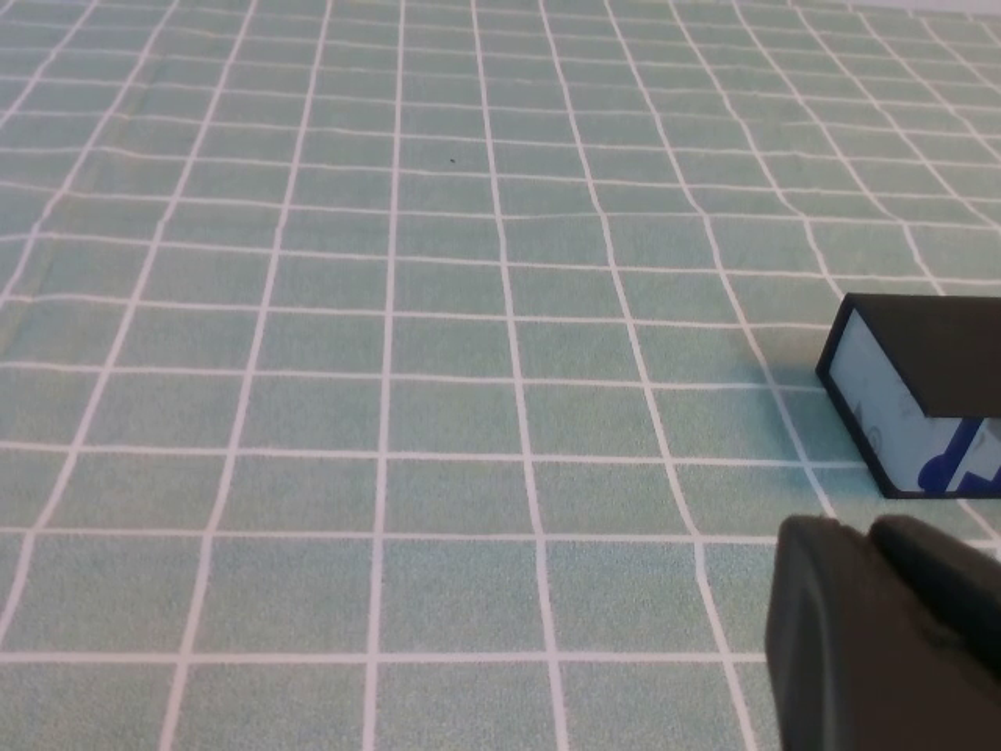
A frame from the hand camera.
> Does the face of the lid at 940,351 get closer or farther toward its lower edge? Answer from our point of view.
closer
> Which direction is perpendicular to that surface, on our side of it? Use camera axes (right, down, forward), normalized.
[0.04, -0.78, -0.63]
